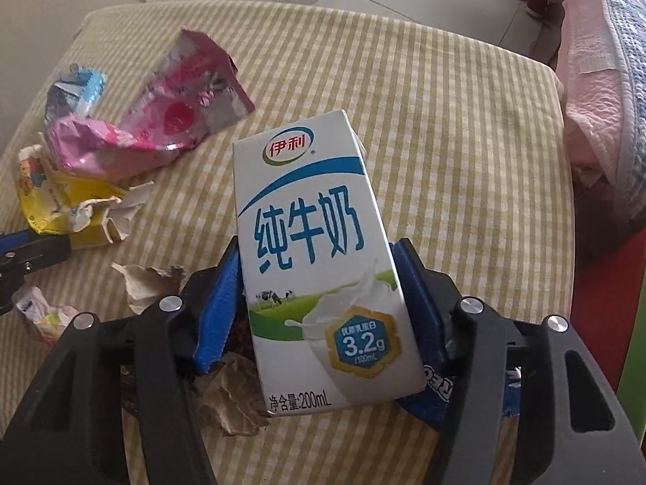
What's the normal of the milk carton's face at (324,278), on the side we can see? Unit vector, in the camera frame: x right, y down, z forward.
[-0.17, -0.27, -0.95]
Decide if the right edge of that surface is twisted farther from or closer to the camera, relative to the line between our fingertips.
closer
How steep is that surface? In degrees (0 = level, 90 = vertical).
9 degrees
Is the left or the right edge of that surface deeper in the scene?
left
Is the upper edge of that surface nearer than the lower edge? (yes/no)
no
